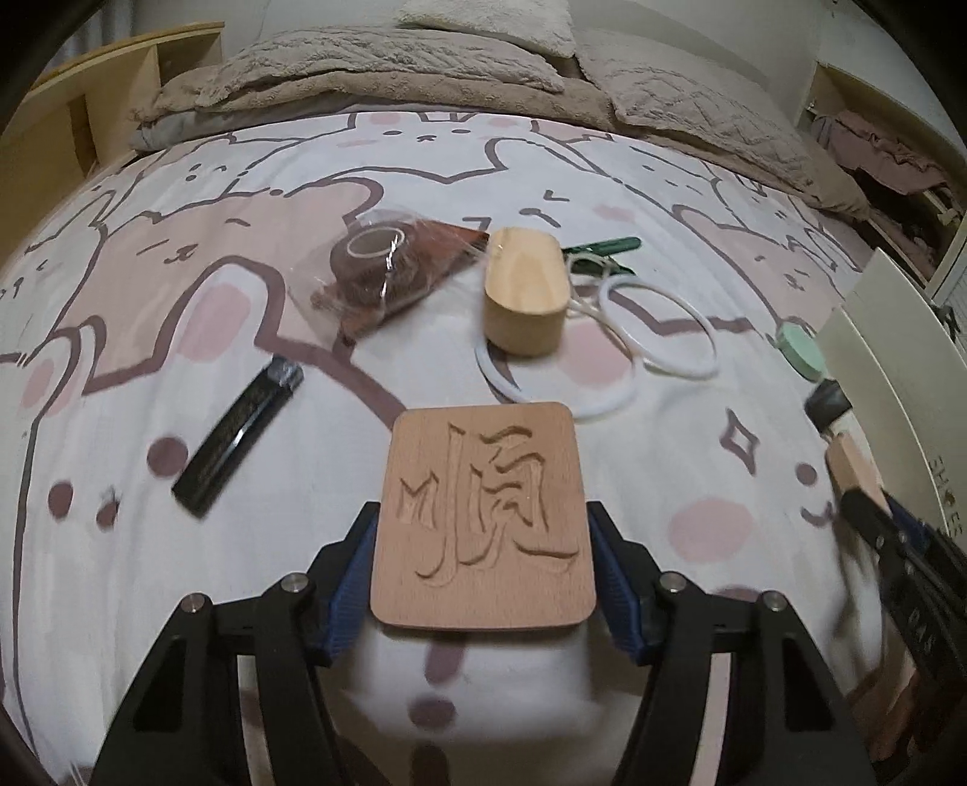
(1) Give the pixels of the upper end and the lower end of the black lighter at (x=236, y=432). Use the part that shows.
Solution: (x=294, y=360) and (x=185, y=508)
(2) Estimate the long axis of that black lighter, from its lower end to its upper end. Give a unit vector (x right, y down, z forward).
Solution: (0.35, -0.71, 0.61)
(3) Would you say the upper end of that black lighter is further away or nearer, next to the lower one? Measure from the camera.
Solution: further away
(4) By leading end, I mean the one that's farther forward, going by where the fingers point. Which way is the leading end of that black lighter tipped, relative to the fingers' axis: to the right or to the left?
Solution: to the right
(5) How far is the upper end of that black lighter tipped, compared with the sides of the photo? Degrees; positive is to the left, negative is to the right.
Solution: -36
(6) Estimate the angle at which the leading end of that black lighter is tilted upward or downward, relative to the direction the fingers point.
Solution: upward by 38°
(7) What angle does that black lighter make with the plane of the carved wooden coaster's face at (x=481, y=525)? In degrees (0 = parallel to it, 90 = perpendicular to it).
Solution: 1°
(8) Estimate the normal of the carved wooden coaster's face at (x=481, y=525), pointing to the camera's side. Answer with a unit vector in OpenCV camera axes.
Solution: (-0.05, -0.65, -0.76)
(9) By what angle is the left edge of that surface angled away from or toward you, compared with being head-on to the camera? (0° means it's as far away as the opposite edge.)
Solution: away from me by 3°
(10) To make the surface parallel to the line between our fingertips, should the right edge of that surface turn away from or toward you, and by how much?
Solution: turn it away from me by 4°
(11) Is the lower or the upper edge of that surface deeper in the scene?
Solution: the upper edge
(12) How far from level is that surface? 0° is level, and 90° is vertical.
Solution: 10°
